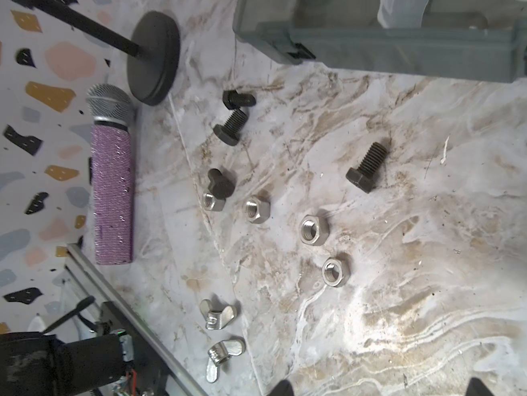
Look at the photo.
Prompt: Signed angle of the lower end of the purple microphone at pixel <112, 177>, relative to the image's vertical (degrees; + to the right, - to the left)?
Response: 0

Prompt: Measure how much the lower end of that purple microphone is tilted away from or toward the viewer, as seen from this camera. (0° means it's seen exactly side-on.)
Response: 5 degrees toward

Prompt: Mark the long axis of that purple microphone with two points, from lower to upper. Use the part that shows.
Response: <112, 264> and <113, 85>

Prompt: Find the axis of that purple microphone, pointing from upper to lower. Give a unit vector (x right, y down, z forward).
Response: x=-0.05, y=1.00, z=-0.08

